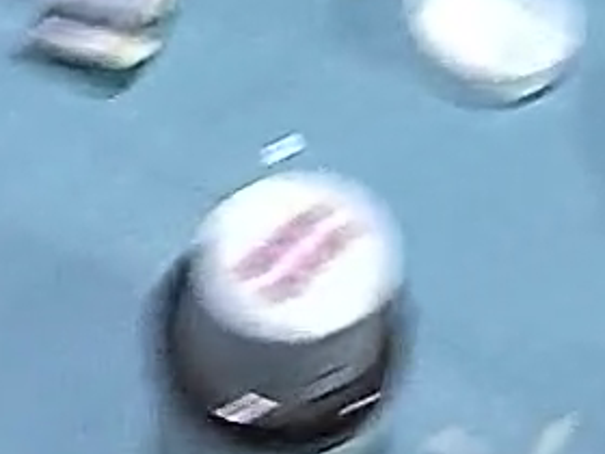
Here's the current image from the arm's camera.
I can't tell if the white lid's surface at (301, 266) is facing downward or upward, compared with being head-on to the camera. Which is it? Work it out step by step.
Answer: Normal (right, down, forward): (0.13, -0.52, -0.85)
Result: Upward
